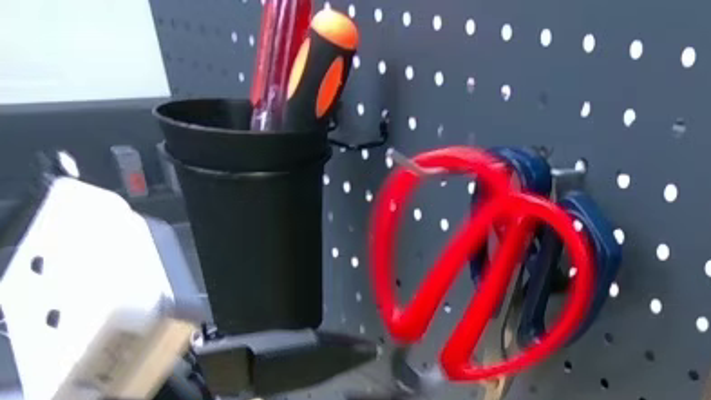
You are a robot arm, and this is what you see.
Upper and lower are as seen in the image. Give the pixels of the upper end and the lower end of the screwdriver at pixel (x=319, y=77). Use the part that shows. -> (x=344, y=15) and (x=295, y=135)
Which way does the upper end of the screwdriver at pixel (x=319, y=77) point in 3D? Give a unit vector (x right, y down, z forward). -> x=0.43, y=-0.88, z=-0.20
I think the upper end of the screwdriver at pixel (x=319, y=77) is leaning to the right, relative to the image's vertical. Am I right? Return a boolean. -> true
